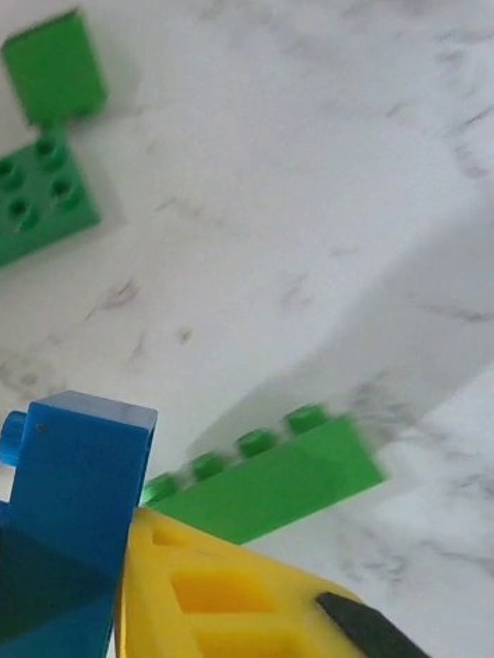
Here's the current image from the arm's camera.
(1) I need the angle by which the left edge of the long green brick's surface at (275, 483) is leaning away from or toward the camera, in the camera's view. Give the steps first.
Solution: Normal (right, down, forward): (0.07, -0.14, -0.99)
Result: Toward the camera by 7 degrees.
